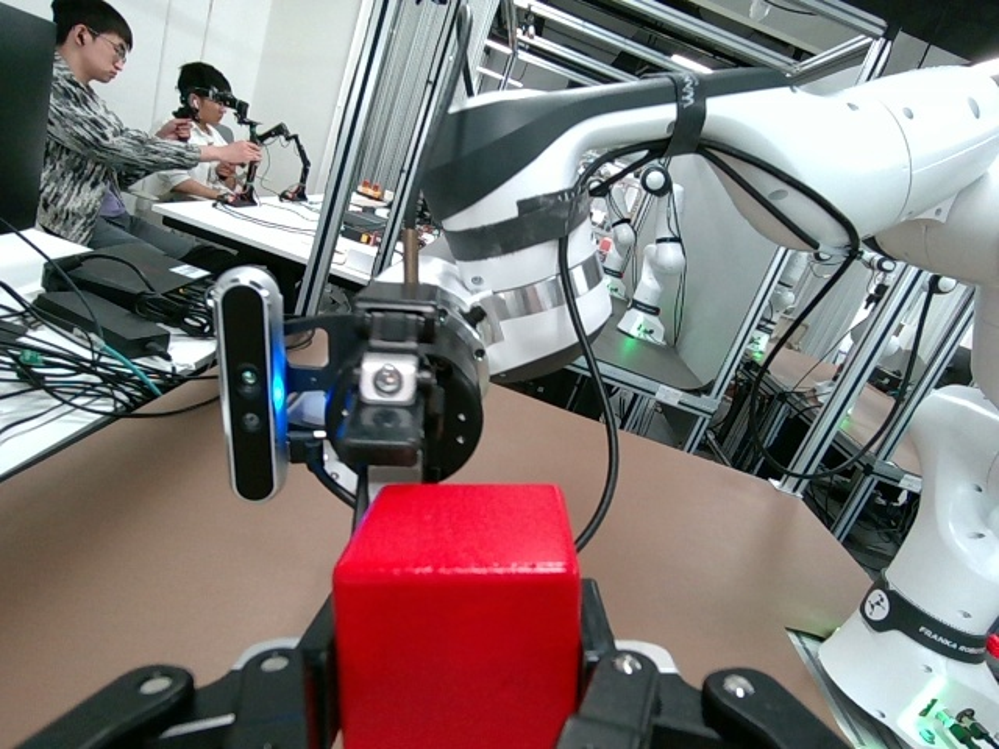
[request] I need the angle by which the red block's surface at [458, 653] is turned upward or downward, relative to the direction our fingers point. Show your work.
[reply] Normal (right, down, forward): [0.00, 0.13, -0.99]
Fingers: [0.01, -0.08, 1.00]
Result: Downward by 3 deg.
